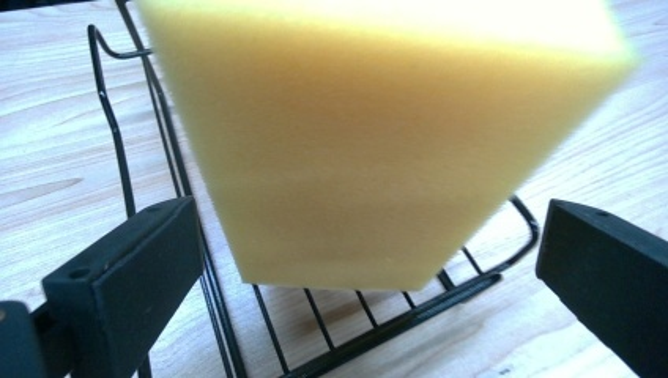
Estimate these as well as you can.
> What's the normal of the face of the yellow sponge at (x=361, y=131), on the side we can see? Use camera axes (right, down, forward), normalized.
x=-0.02, y=0.83, z=-0.56
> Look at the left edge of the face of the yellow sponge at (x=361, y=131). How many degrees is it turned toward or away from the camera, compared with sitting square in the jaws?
Away by 1°.
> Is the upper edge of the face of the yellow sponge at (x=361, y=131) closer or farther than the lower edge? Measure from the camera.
Closer.
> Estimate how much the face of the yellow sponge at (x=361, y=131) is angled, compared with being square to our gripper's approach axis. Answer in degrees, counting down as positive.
37
